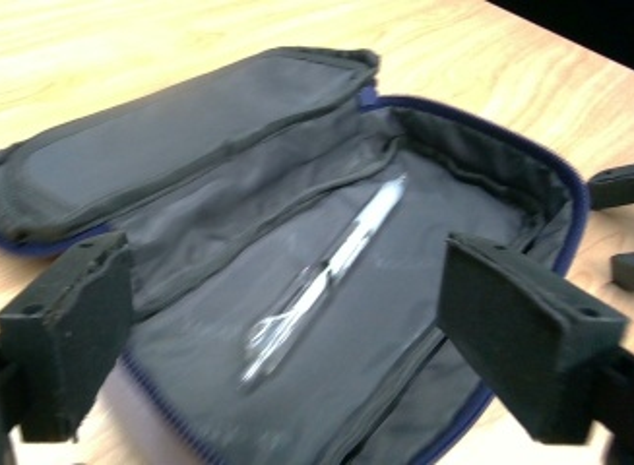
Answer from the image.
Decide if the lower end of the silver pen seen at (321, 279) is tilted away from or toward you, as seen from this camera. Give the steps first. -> Ends: lower (237, 381); upper (405, 176)
Axis, upper to lower (right, down, forward): [-0.54, 0.61, -0.58]
Result: toward
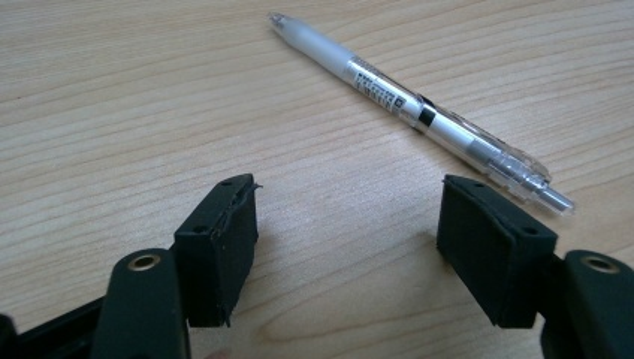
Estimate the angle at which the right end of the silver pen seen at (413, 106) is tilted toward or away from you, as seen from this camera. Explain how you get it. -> Ends: right (575, 209); left (268, 17)
Axis, left to right (right, down, forward): [0.73, 0.59, -0.33]
Result: toward by 17°
